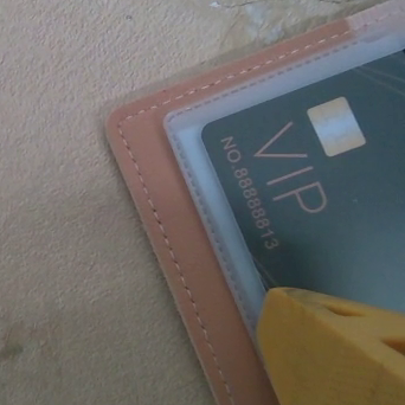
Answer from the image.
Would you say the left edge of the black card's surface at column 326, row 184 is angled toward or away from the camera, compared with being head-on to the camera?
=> Toward the camera.
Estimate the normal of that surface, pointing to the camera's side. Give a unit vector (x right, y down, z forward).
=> x=0.19, y=0.02, z=-0.98
